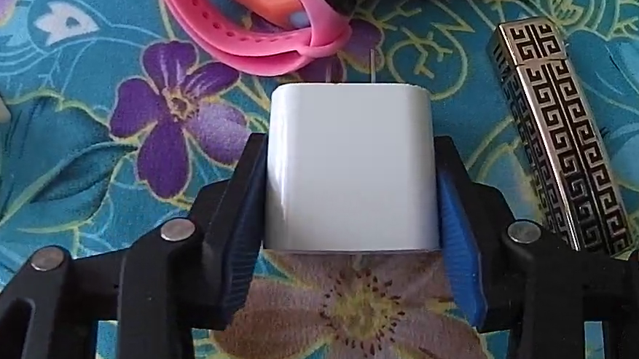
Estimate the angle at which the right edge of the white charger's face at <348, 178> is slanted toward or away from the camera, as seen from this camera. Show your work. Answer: Normal (right, down, forward): [-0.07, -0.16, -0.98]
Result: 0°
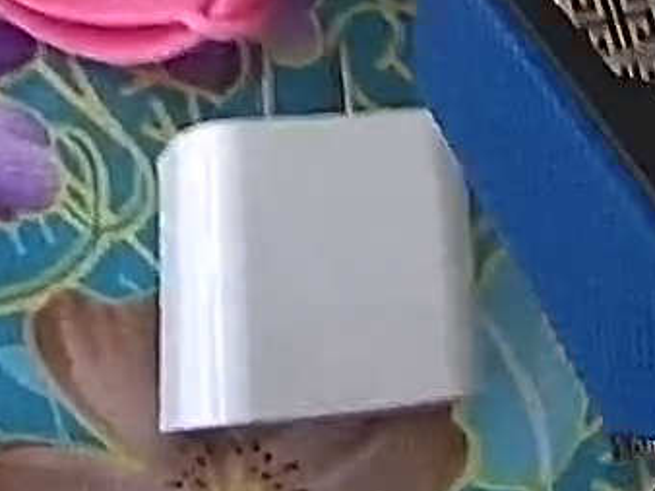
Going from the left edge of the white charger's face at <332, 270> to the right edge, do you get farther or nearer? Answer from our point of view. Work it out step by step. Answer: Normal (right, down, forward): [0.28, -0.19, -0.94]
Result: Farther
